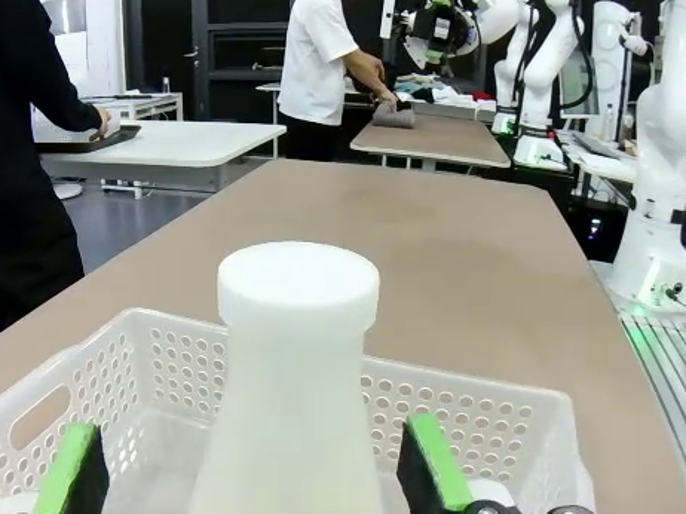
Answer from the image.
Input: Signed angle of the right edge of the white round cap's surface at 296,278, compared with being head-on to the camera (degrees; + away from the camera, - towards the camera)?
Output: 7
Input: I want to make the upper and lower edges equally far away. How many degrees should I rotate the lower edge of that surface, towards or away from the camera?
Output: Turn it 65 degrees away from the camera.
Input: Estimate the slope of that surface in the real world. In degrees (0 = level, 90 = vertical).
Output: 1 degree.
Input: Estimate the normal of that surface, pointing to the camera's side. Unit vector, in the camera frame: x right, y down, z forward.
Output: x=0.08, y=-0.92, z=-0.38
